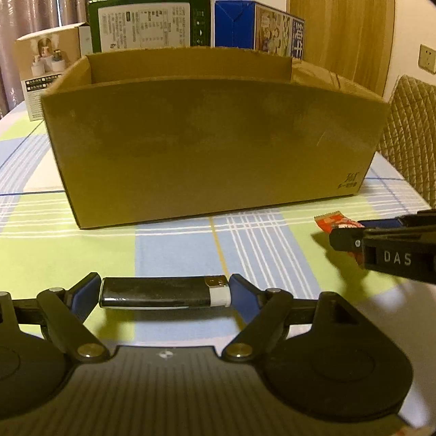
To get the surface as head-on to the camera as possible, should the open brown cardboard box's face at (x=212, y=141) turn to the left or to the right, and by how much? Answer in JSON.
{"turn": "left", "degrees": 19}

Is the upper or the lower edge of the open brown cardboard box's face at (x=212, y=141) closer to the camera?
Upper

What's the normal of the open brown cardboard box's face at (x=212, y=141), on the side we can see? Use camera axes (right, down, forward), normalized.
[0.29, 0.70, -0.65]

